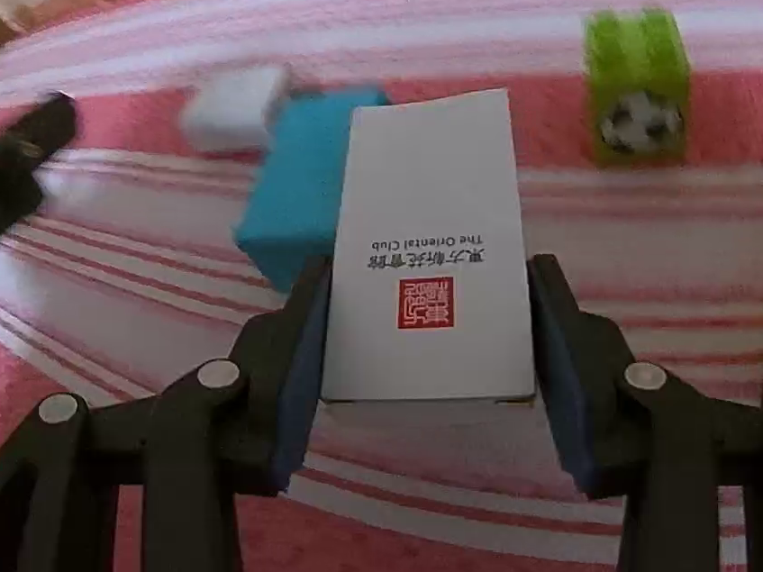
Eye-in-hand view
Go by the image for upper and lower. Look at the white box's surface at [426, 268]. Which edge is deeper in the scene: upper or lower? The upper edge
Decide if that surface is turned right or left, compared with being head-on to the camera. Left
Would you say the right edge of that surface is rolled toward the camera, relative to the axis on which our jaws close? Yes
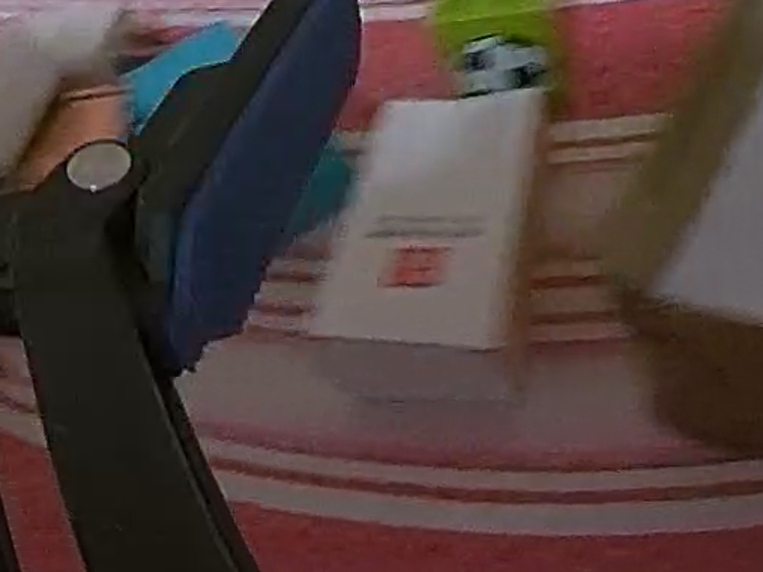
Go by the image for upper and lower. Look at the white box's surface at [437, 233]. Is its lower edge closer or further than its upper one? Closer
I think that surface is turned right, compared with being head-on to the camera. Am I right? No
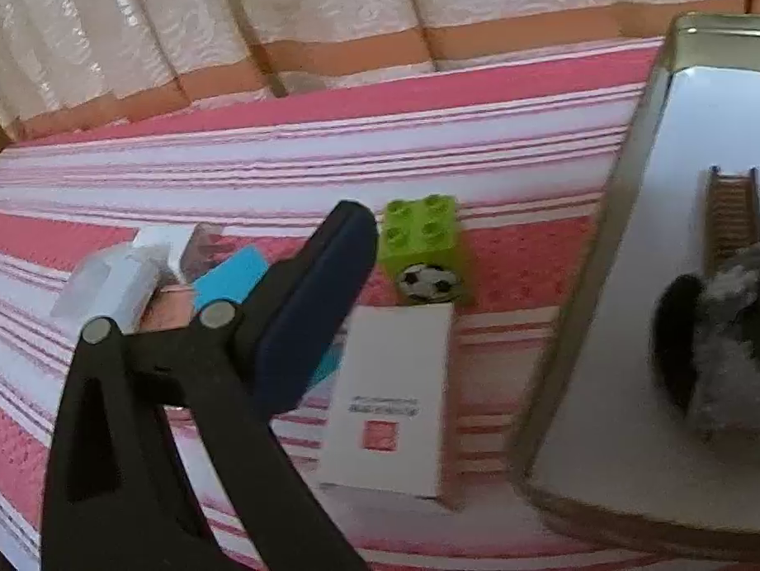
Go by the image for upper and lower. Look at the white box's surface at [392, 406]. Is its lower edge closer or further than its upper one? Closer
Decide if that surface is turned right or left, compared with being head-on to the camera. Left
